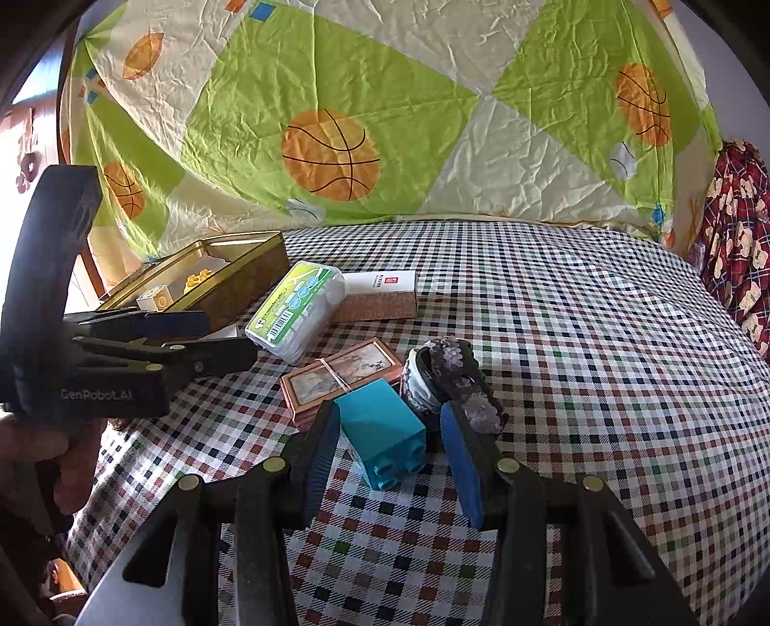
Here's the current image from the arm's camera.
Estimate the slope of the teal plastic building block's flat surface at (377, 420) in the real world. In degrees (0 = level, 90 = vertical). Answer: 1°
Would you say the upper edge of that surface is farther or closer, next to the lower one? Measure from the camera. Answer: Farther
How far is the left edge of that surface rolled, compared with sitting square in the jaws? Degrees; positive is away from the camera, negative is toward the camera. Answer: 6
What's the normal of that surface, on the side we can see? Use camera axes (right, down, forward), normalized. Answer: (-0.12, -0.83, -0.54)
